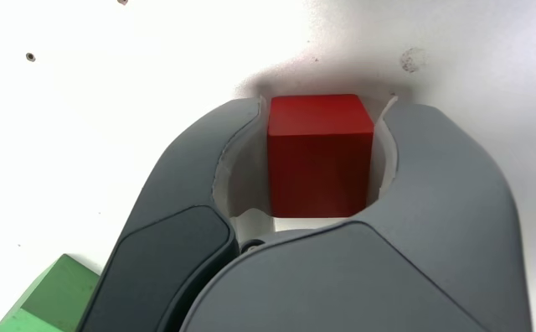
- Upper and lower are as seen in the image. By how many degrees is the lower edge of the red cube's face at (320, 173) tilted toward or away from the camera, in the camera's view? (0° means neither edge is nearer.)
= 31 deg away.
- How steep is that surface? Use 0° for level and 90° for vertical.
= 4 deg.
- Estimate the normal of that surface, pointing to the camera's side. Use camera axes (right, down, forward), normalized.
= [-0.07, 0.49, -0.87]
